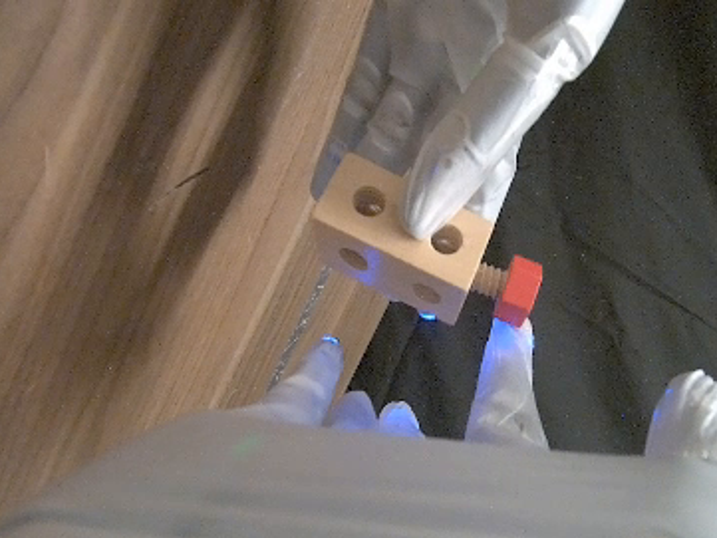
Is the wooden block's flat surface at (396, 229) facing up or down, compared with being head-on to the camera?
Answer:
Up.
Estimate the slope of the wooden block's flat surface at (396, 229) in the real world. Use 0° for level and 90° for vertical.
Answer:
86 degrees.
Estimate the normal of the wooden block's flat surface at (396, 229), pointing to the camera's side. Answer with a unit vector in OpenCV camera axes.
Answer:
(-0.03, -0.44, -0.90)
